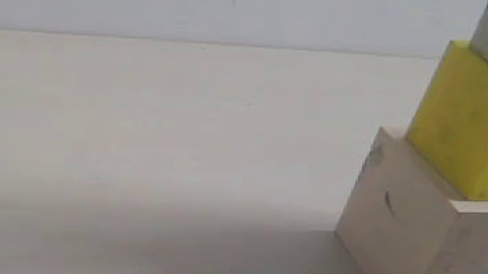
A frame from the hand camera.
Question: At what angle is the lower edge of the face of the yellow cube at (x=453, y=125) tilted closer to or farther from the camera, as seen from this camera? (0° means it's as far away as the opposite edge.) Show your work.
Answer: Normal (right, down, forward): x=-0.90, y=-0.02, z=-0.42
Result: 3° closer

